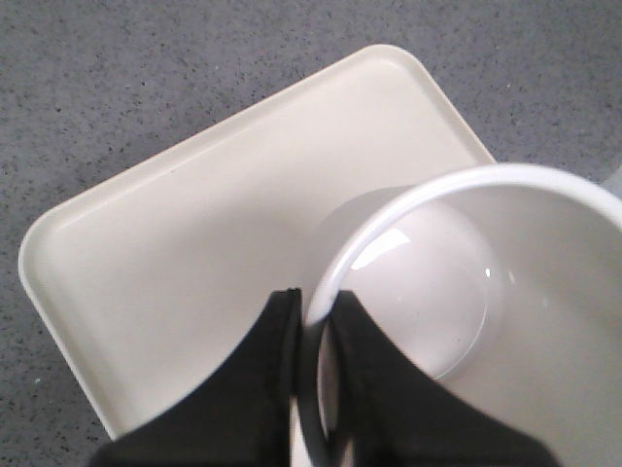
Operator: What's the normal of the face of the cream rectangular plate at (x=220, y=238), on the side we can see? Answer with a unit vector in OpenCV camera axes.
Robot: (0.19, -0.22, -0.96)
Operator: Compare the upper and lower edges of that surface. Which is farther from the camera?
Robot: The upper edge
